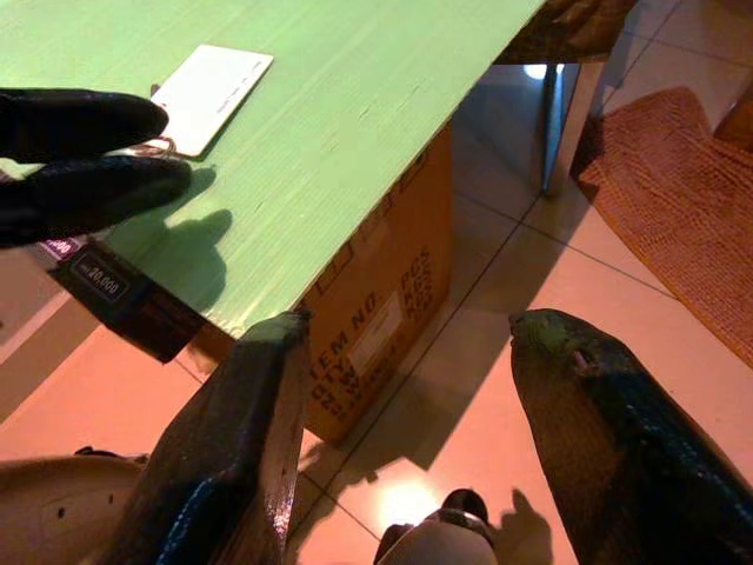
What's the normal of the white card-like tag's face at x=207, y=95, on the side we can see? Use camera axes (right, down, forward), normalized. (-0.11, -0.46, -0.88)
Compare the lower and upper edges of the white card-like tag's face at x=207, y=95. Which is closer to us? Lower.
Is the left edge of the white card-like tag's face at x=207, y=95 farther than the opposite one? Yes.
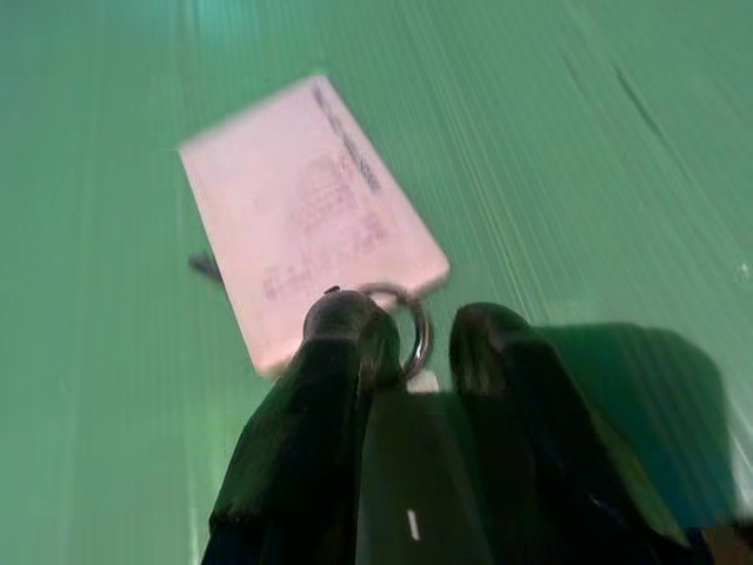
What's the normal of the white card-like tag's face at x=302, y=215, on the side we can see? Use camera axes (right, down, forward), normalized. (-0.29, -0.36, -0.89)
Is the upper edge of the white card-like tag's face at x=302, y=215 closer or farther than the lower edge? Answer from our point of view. Farther.
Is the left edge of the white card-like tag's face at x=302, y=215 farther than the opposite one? Yes.
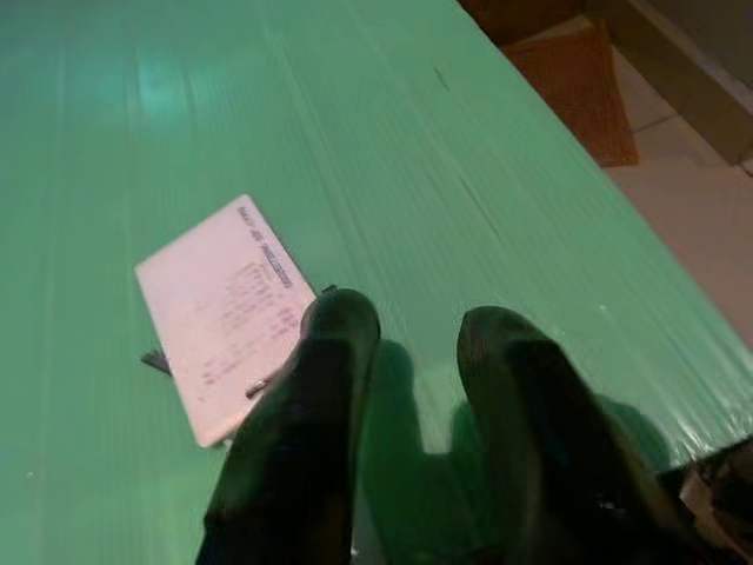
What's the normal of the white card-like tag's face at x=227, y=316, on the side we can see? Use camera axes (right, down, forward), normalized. (-0.28, -0.46, -0.84)
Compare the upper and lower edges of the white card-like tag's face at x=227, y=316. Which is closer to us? Lower.
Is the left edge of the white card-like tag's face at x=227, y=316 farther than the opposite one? Yes.
